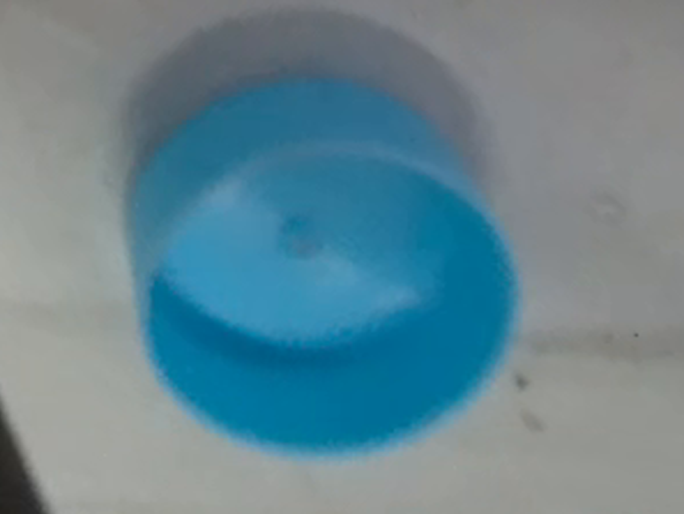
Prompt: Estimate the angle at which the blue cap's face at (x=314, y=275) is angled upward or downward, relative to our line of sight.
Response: downward by 39 deg

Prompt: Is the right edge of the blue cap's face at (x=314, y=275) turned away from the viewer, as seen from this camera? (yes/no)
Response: yes

